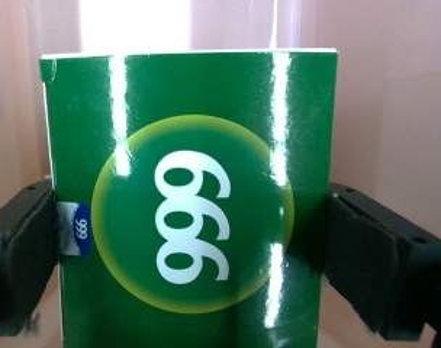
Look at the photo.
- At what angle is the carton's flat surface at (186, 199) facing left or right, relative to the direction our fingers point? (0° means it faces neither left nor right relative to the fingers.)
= Left by 2°.
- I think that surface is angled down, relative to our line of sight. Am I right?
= Yep.
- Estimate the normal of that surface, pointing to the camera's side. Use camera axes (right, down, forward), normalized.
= [0.17, 0.18, -0.97]
